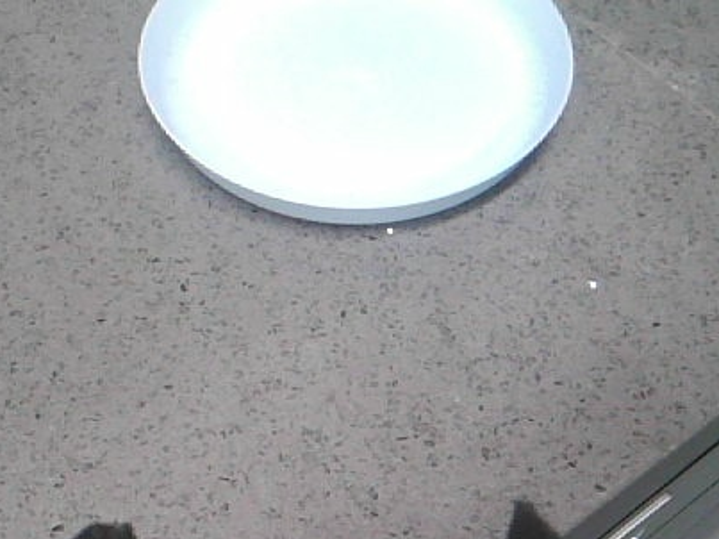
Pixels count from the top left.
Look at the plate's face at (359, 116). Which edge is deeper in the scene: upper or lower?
upper
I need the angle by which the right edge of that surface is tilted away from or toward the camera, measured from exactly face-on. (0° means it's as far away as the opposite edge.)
2° away
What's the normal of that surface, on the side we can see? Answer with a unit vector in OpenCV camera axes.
[0.03, -0.63, -0.77]
